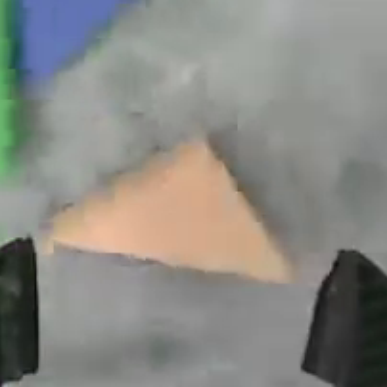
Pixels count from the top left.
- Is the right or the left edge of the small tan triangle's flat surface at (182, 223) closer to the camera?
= the left edge
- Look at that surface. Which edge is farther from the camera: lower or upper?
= the lower edge
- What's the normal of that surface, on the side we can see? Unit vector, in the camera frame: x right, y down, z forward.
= (0.19, 0.43, -0.88)
